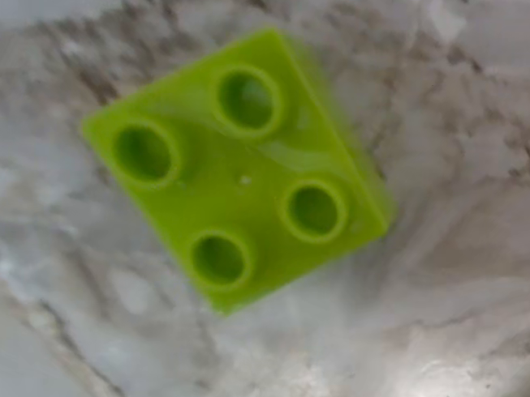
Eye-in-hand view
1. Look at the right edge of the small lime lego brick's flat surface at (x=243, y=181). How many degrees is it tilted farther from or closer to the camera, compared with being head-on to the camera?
15° closer
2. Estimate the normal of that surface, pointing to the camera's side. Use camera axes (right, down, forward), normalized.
(-0.24, 0.14, -0.96)
